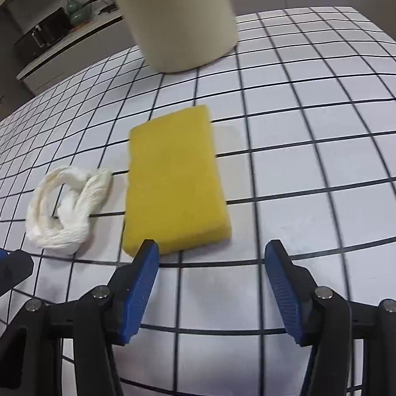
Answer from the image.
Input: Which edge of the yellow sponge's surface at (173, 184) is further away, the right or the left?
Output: the left edge
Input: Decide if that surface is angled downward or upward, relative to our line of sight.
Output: upward
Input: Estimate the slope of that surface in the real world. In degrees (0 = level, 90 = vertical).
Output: 2 degrees
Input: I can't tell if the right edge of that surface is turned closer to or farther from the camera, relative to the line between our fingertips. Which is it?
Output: closer to the camera
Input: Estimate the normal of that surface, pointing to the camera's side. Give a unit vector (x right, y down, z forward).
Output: x=-0.30, y=-0.47, z=-0.83
